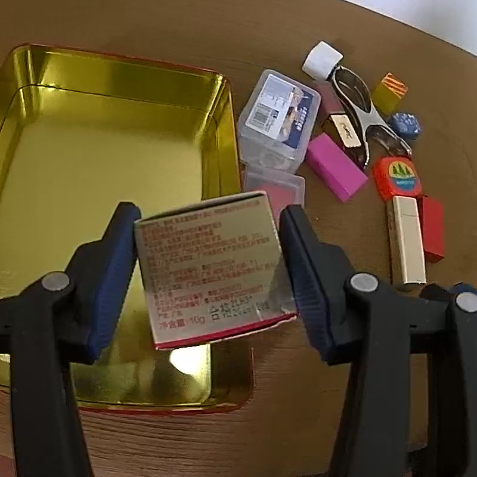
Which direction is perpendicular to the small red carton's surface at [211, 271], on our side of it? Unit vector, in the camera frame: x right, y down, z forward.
x=0.03, y=-0.30, z=-0.95

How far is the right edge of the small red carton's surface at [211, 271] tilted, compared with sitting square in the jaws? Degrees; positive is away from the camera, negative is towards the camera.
-3

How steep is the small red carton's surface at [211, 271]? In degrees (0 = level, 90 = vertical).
14 degrees.

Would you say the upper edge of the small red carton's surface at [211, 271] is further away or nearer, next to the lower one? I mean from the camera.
Further away.

